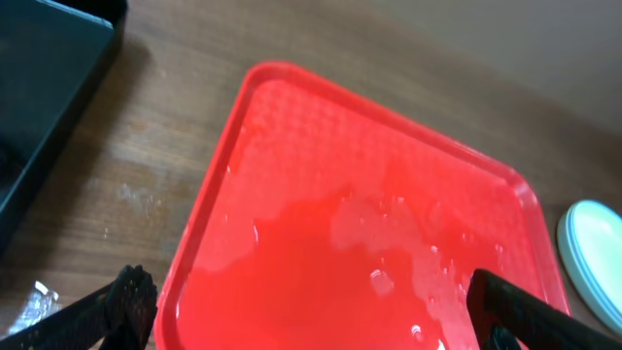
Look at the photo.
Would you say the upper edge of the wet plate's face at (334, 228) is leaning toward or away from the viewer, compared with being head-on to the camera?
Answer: Away.
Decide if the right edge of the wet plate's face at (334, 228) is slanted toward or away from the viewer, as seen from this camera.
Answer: Away.
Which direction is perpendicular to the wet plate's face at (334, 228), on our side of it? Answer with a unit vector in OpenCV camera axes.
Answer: (0.40, -0.44, -0.81)
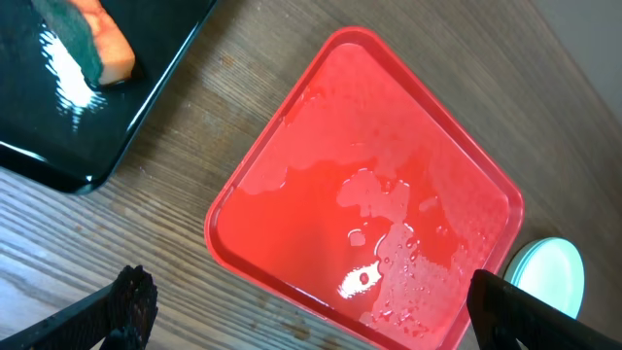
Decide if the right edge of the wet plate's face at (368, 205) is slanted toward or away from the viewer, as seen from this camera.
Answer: Away.
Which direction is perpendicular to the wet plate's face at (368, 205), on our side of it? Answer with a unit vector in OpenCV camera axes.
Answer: (0.38, 0.10, -0.92)
